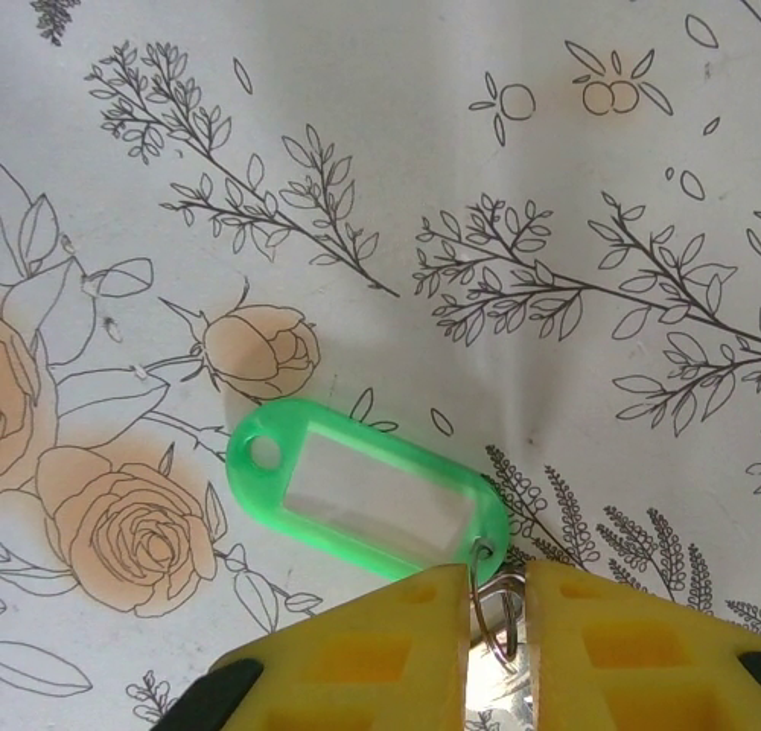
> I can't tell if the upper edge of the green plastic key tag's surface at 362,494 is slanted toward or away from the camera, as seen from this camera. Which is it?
toward
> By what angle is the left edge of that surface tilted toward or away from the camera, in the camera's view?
13° away
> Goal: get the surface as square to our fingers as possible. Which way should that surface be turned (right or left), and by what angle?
0°
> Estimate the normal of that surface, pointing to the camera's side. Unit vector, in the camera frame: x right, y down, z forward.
x=-0.19, y=0.09, z=-0.98
